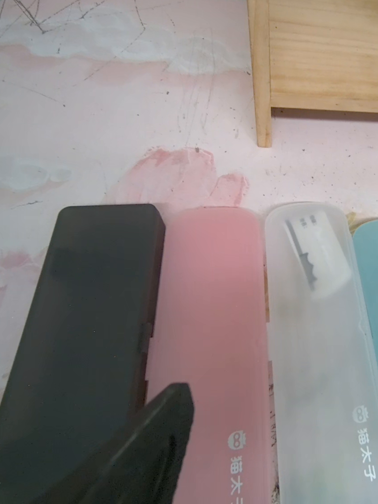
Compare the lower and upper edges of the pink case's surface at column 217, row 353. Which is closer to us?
The lower edge

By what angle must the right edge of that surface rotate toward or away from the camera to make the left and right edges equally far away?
Turn it 10° away from the camera

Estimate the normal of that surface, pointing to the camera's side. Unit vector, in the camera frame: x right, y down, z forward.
[-0.23, -0.46, -0.86]

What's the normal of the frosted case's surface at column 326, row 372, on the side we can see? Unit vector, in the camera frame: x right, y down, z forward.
[-0.19, -0.46, -0.87]

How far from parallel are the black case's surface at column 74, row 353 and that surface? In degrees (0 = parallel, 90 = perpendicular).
6°

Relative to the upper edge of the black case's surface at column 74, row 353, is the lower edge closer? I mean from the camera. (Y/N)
Y

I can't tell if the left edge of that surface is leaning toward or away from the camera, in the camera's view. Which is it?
Away from the camera

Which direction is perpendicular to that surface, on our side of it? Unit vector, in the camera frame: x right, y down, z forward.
[-0.29, -0.40, -0.87]

